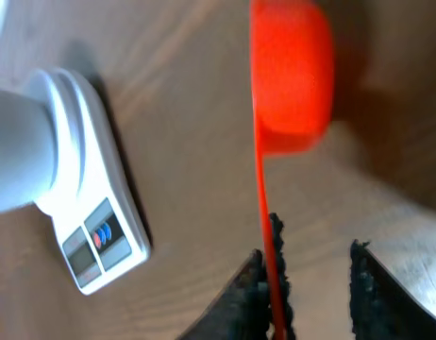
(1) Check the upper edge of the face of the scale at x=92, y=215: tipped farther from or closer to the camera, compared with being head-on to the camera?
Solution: closer
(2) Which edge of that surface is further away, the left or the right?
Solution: the left edge
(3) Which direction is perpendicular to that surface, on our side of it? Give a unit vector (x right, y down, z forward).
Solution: (-0.71, 0.20, -0.67)
